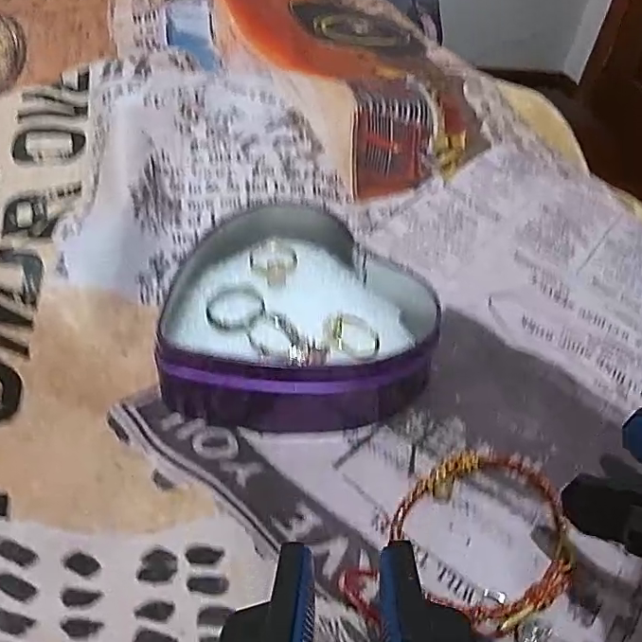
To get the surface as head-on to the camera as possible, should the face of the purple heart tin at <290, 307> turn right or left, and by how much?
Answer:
turn it 8 deg left
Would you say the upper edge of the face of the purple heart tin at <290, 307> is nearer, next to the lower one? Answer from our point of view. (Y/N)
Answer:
N
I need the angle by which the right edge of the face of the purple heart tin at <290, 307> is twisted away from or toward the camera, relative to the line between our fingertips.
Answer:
9 deg away
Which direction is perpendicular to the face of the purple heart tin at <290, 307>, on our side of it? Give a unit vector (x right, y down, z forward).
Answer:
(0.13, -0.72, -0.68)
